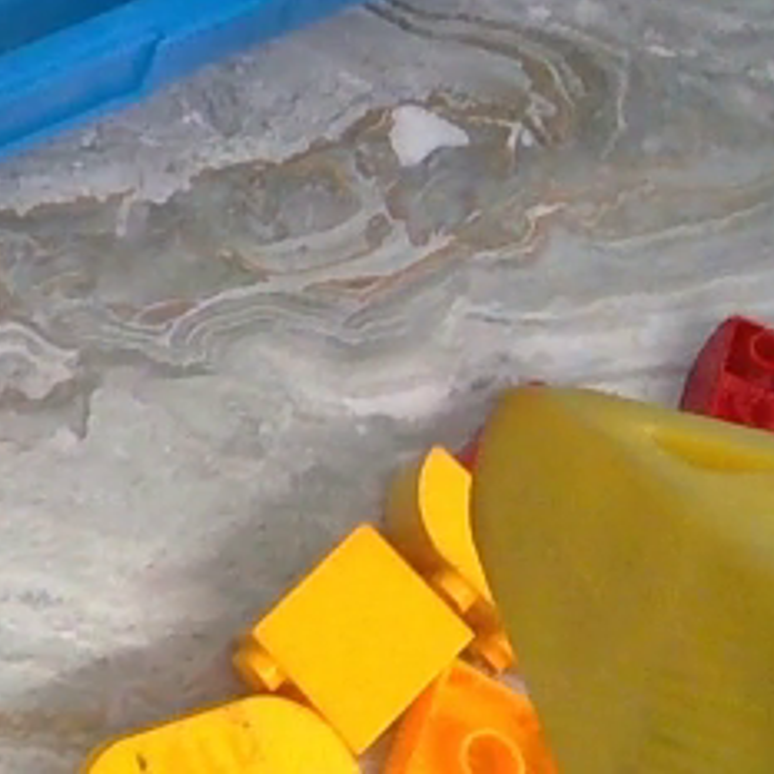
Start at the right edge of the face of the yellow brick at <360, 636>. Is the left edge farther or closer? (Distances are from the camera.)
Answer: Closer
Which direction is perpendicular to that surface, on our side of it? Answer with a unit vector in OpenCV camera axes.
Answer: (0.26, -0.23, -0.94)
